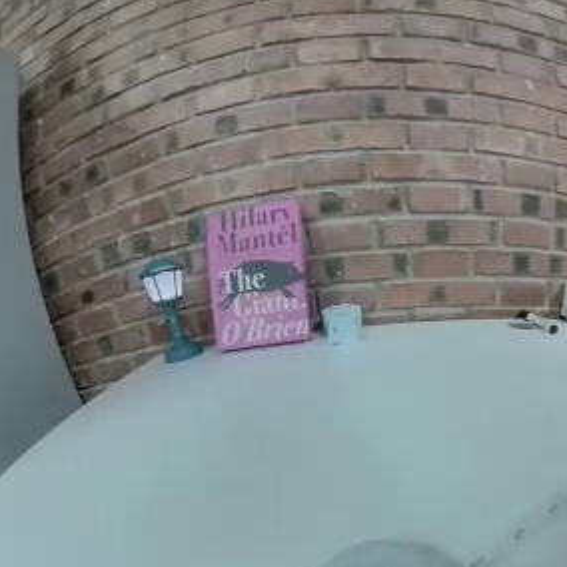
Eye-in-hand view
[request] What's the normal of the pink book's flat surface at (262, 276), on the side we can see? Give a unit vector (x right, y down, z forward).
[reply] (-0.21, -0.24, -0.95)
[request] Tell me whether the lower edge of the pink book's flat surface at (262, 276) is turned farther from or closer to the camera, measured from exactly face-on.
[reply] closer to the camera
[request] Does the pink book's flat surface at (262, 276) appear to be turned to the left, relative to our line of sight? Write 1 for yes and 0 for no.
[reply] 1
